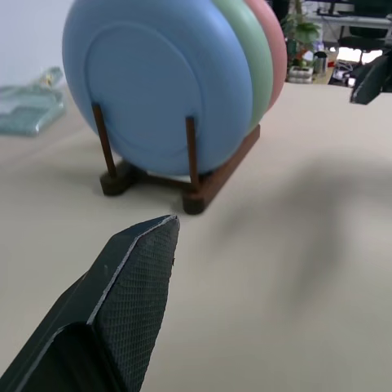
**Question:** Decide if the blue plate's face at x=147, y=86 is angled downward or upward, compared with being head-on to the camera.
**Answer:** down

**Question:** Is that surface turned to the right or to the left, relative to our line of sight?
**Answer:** left

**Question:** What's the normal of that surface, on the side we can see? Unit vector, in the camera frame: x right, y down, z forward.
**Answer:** (-0.41, 0.59, -0.70)

